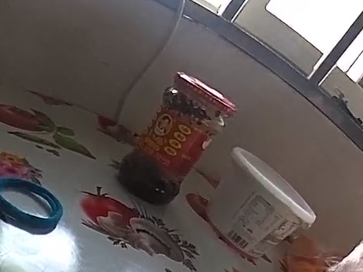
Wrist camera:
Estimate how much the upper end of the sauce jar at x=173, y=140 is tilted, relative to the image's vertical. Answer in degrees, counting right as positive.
32
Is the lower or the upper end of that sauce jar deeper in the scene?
lower
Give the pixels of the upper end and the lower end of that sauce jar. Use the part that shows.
x=207, y=85 and x=138, y=197
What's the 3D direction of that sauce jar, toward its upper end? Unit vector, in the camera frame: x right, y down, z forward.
x=0.52, y=-0.83, z=-0.21
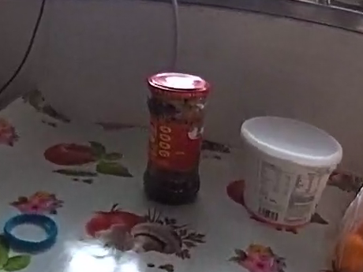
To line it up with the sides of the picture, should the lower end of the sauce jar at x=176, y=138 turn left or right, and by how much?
turn it 3° right
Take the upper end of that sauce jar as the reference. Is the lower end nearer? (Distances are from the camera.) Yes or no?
no
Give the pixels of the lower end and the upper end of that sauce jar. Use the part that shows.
x=171, y=204 and x=179, y=72
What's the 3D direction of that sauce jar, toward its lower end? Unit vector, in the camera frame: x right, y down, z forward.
x=-0.07, y=0.92, z=0.38
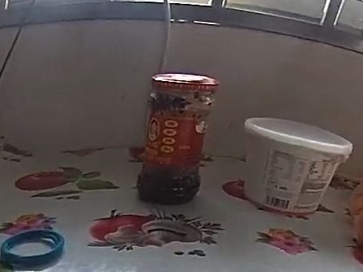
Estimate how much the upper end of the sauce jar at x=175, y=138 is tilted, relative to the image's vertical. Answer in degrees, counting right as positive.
10
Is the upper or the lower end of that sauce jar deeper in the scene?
lower
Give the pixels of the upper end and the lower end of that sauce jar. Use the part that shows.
x=187, y=73 and x=164, y=204
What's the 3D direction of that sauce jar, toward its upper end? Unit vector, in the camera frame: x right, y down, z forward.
x=0.13, y=-0.96, z=-0.24
